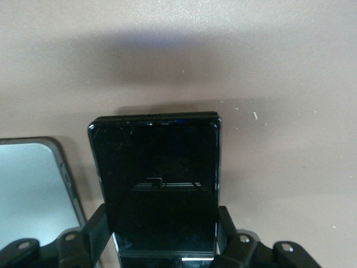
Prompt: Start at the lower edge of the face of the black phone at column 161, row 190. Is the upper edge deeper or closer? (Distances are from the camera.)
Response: Closer

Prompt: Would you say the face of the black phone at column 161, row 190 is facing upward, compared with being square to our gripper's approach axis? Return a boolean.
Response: False

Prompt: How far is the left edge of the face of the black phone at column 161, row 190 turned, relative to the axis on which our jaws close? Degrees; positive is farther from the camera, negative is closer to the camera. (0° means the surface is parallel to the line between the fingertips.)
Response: 2

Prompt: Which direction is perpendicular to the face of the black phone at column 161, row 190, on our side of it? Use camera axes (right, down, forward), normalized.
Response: x=-0.03, y=0.37, z=-0.93

